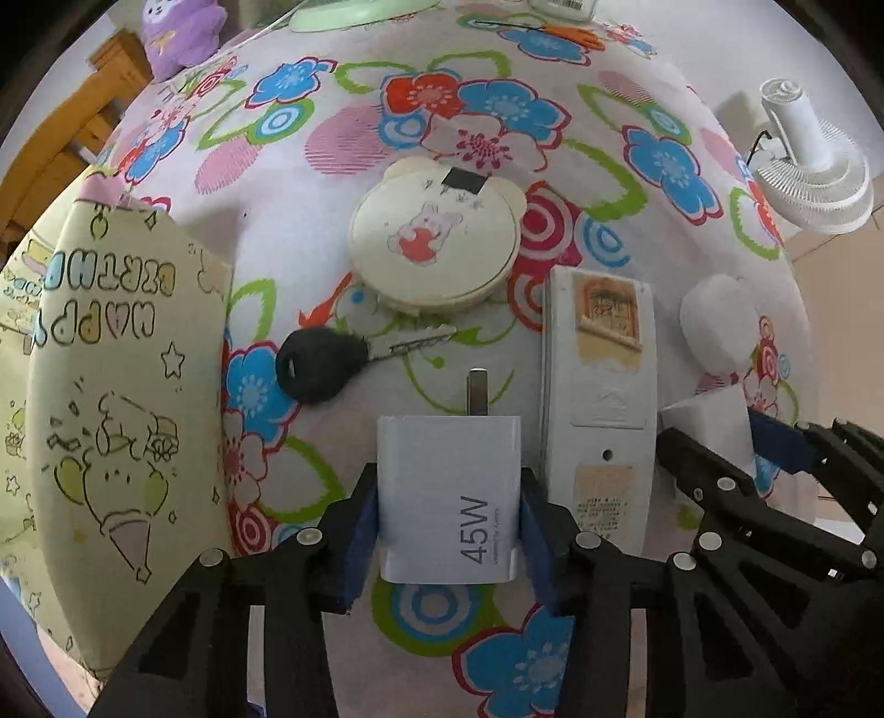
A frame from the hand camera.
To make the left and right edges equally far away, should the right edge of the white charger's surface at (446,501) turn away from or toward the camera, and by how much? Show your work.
Normal (right, down, forward): x=-0.02, y=-0.21, z=-0.98
Result: Turn it away from the camera by 1°
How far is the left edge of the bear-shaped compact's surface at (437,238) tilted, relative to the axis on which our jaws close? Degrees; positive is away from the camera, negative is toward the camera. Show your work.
Normal (right, down, forward): x=0.00, y=-0.20, z=-0.98
Line between the fingertips: x=1.00, y=0.01, z=0.00
Result: 0
